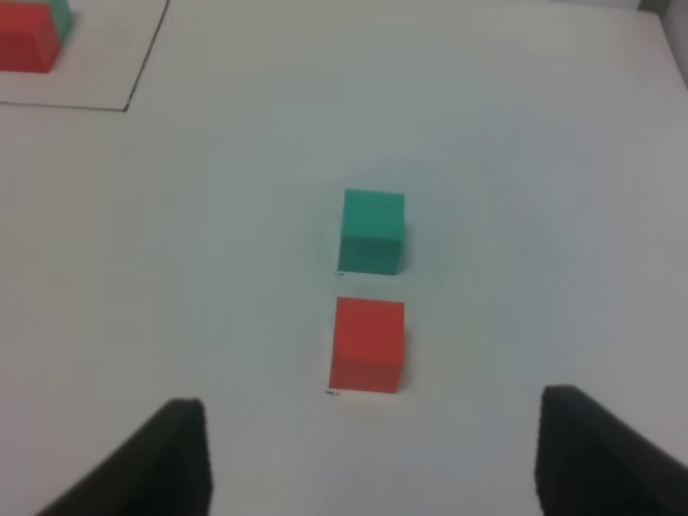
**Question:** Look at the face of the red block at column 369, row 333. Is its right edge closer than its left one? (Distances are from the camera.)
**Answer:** No.

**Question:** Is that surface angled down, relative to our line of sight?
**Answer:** No.

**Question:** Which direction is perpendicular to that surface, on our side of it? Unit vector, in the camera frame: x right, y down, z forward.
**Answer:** (0.11, -0.61, -0.79)

